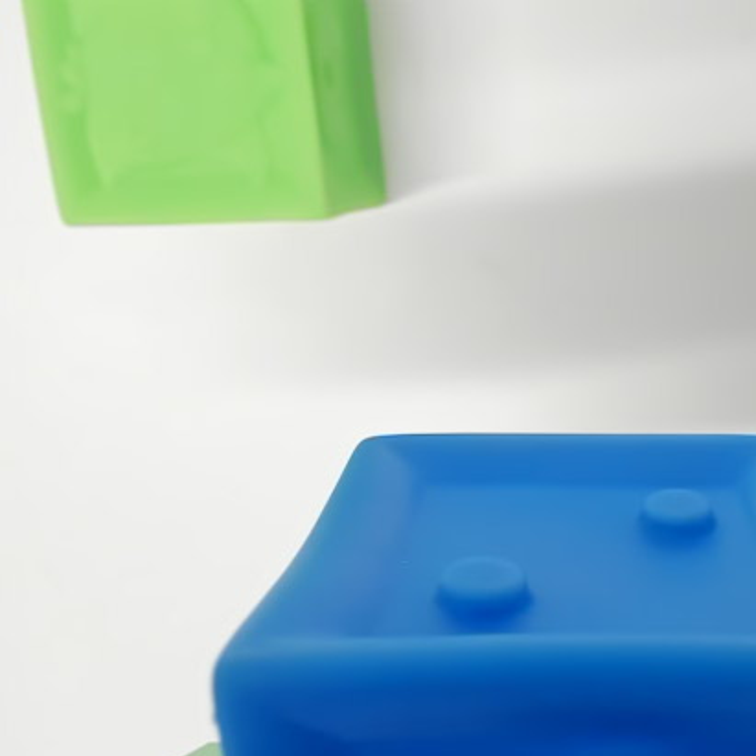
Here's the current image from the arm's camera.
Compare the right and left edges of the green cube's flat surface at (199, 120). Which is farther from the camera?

The left edge.

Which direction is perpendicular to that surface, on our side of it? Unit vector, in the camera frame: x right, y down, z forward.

x=-0.23, y=0.26, z=-0.94

